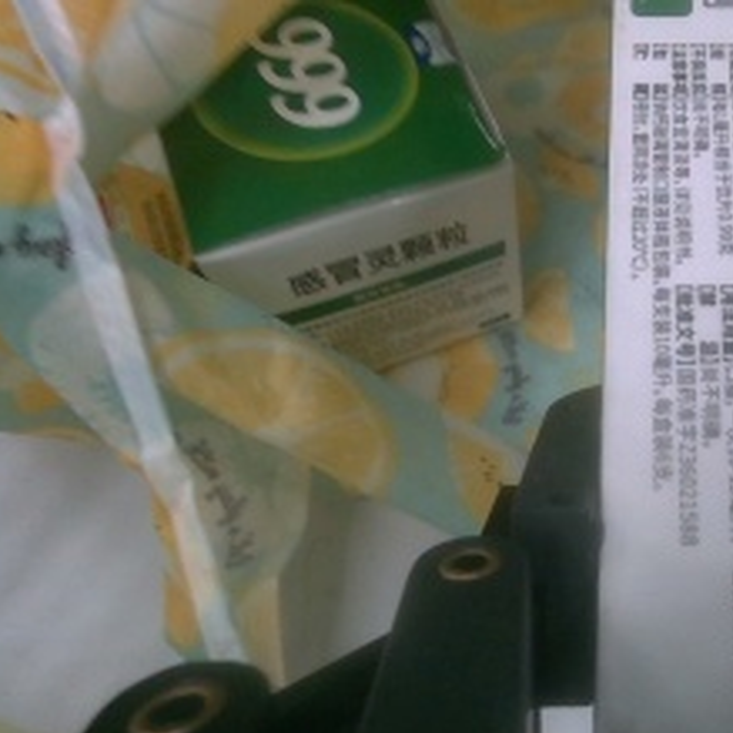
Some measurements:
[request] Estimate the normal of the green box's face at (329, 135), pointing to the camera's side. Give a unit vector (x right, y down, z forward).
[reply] (-0.19, -0.40, -0.90)
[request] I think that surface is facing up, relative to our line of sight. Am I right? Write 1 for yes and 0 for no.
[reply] 1
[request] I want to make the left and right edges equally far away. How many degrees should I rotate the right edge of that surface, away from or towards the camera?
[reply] Turn it 14 degrees away from the camera.
